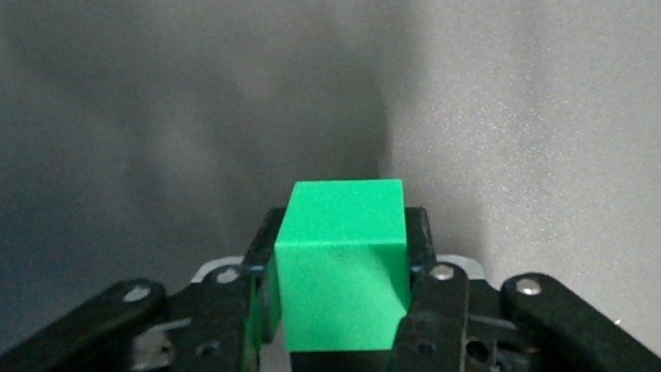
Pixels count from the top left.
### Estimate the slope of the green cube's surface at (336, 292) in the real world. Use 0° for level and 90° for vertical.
5°

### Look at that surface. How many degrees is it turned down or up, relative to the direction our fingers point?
Down by 7°

